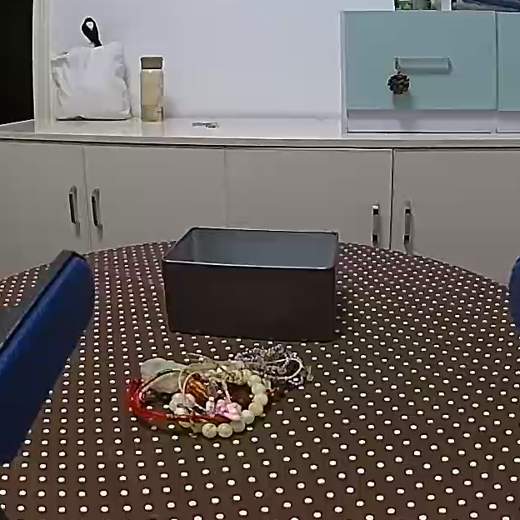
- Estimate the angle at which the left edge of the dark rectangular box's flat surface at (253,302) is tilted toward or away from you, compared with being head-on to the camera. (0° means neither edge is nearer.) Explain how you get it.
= Normal (right, down, forward): x=-0.16, y=0.37, z=-0.92
Result: 11° away.
